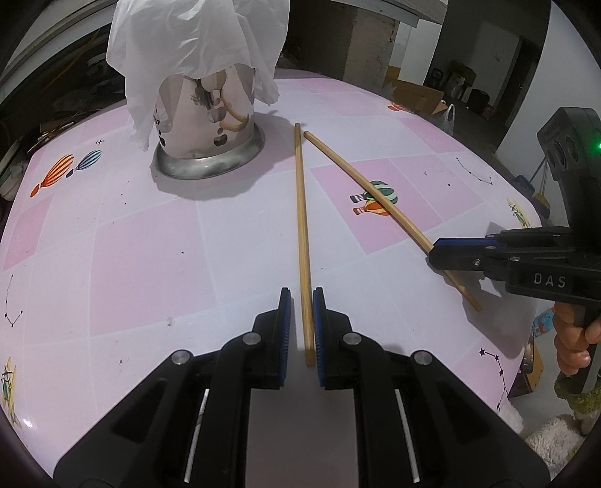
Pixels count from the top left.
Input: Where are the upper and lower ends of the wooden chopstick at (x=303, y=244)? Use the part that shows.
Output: (x=296, y=122) and (x=310, y=366)
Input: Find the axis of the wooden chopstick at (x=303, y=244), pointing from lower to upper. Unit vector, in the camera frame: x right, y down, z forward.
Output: [-0.04, -0.83, 0.55]
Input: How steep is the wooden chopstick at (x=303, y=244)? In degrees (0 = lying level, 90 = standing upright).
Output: 0 degrees.
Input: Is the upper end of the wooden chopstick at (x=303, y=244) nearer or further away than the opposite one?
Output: Further away.
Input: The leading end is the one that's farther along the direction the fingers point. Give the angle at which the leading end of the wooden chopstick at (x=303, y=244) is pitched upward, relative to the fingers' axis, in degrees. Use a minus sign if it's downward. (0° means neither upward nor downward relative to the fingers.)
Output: 40
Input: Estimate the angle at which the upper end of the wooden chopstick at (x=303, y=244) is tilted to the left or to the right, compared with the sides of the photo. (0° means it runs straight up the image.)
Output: 3 degrees to the left.
